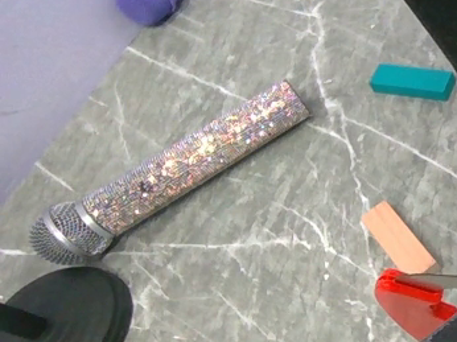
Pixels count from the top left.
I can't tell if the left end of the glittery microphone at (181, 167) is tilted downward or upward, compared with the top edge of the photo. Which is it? Down
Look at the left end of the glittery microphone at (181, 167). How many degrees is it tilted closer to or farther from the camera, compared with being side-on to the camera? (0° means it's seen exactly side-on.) Farther by 8°
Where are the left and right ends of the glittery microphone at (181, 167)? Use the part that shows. (41, 255) and (296, 95)
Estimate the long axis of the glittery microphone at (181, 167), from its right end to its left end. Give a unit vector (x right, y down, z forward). x=-0.80, y=0.60, z=0.09
